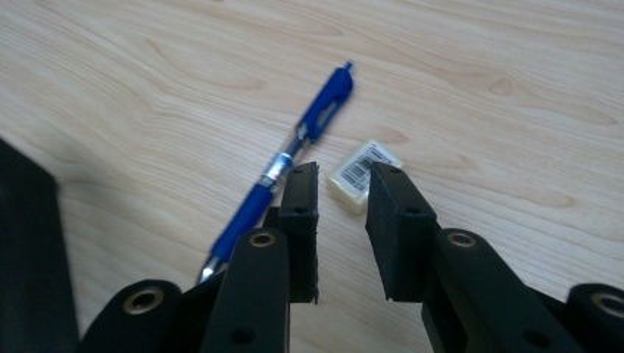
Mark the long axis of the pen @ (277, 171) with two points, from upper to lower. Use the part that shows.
(354, 66) and (198, 280)

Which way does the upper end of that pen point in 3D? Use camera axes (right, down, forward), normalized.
[0.52, -0.77, 0.37]

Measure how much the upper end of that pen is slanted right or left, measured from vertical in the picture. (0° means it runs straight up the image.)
36° right.

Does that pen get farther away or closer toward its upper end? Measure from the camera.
Farther away.

